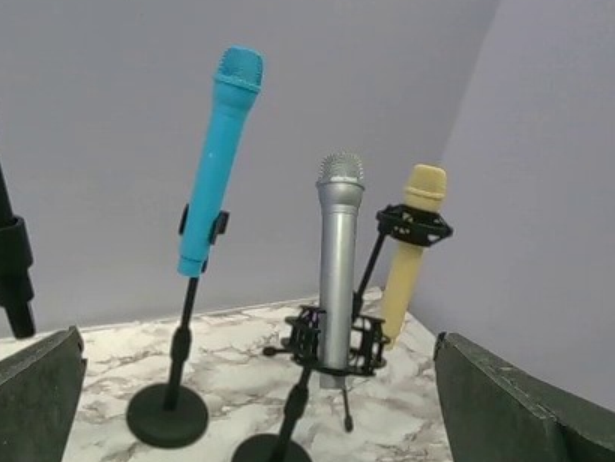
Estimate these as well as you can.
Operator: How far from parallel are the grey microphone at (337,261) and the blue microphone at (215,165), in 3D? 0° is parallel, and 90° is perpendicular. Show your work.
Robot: Ends: upper (341,153); lower (333,368)
Axis, lower to upper (right, down, forward): (0.04, -0.97, 0.23)
Other ends: upper (246,48); lower (185,276)
Other axis, lower to upper: (0.30, -0.93, -0.19)
Result: 29 degrees
